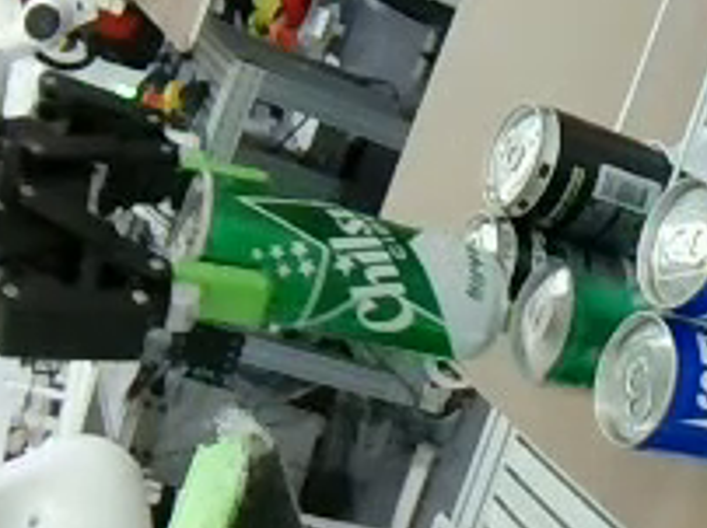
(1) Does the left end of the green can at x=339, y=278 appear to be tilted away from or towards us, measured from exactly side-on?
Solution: towards
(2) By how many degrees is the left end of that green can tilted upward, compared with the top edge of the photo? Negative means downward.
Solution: 14
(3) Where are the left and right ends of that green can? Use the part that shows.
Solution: x=173, y=236 and x=505, y=316
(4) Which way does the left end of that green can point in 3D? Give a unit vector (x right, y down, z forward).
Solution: (-0.84, -0.20, -0.50)
